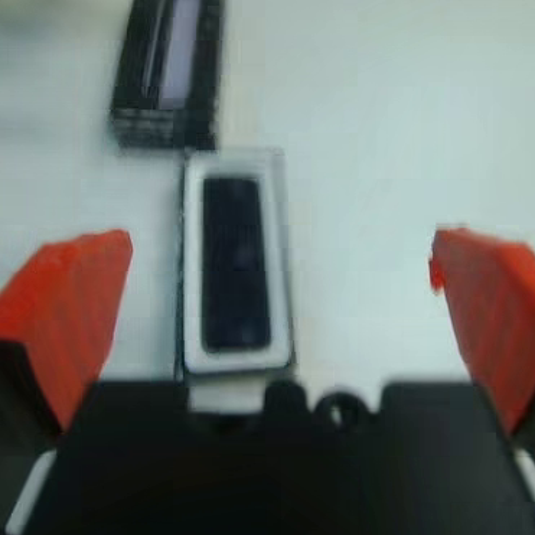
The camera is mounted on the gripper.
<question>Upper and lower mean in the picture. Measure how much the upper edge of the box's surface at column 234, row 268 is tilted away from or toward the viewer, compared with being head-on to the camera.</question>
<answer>Away from the viewer by 24°.</answer>
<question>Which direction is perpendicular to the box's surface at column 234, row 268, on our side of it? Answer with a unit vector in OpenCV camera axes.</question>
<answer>x=0.06, y=-0.41, z=-0.91</answer>
